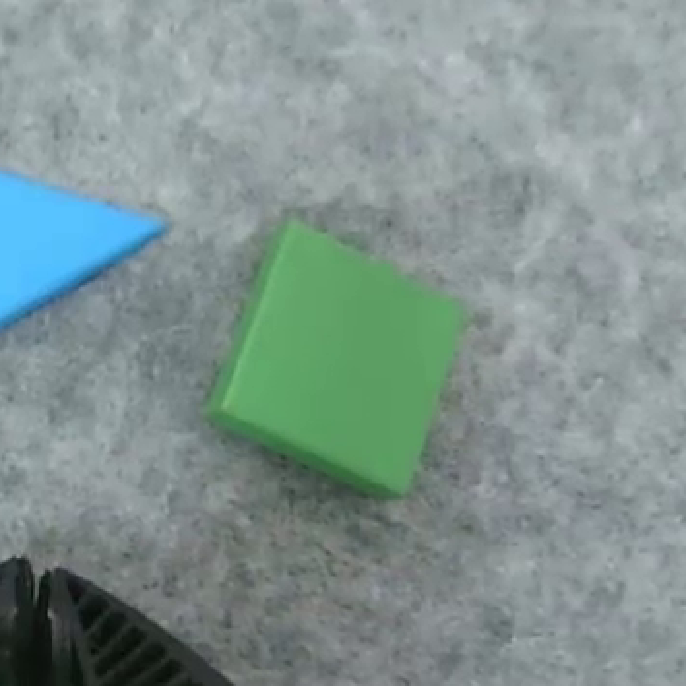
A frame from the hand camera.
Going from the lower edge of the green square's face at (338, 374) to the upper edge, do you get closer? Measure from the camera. No.
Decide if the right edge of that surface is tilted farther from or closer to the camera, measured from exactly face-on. Farther from the camera.
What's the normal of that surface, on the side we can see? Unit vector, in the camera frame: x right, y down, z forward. x=0.45, y=-0.22, z=-0.86
